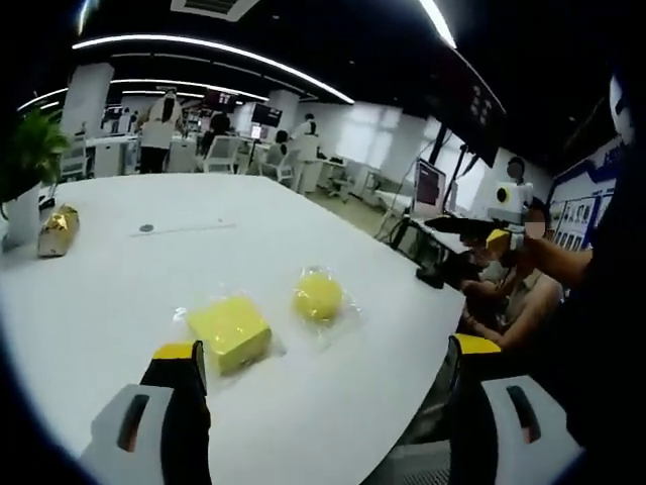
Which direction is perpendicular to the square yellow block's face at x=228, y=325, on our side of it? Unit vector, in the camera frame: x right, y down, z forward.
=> (0.28, -0.86, -0.42)
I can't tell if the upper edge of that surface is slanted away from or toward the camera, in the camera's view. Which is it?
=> Away
